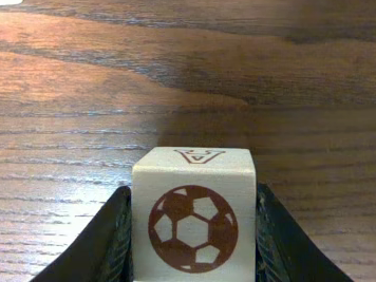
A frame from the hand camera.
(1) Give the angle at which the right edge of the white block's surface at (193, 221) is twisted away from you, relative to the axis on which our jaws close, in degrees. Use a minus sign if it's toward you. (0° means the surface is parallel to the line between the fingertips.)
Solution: -3
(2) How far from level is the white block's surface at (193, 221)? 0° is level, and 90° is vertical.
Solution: 2°
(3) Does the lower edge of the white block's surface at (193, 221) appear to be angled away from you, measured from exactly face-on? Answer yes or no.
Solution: Yes
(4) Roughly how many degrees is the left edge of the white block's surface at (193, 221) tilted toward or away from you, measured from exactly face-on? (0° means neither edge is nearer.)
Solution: 3° away from me
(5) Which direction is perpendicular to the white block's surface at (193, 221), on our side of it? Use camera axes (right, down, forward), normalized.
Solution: x=-0.06, y=0.12, z=-0.99
